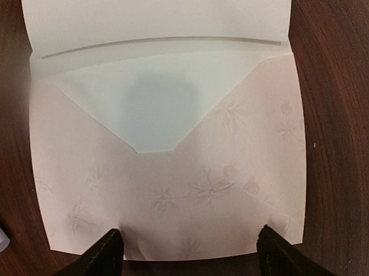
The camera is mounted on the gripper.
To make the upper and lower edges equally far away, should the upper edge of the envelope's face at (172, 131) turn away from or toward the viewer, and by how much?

Turn it 2° toward the viewer

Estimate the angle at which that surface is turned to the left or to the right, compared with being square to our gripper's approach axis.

0°

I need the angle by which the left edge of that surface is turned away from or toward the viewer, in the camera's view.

5° away

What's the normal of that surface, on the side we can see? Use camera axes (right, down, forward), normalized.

(-0.03, 0.00, -1.00)

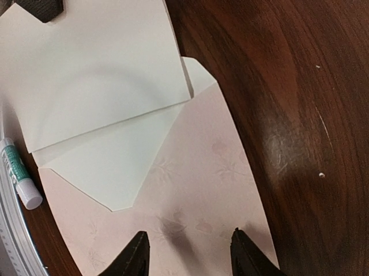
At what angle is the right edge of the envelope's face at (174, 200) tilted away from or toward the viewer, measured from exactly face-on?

21° toward

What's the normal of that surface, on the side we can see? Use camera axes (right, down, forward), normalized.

(-0.30, 0.00, -0.96)

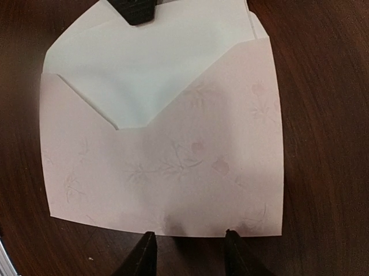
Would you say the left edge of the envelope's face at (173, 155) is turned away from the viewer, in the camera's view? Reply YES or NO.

YES

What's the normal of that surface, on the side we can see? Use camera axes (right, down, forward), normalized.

(-0.15, 0.00, -0.99)

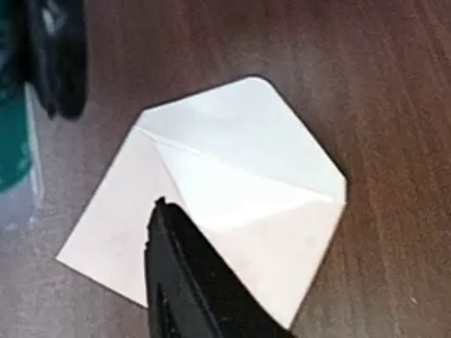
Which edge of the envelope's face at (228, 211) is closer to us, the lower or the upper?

Lower

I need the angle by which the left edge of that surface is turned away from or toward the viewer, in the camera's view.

6° away

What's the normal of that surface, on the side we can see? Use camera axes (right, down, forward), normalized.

(-0.10, -0.31, -0.95)

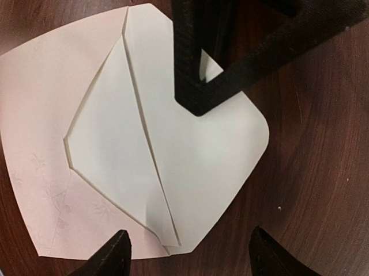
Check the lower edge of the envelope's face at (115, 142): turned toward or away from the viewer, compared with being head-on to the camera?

Away

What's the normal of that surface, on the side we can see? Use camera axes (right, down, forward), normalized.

(0.04, 0.15, -0.99)

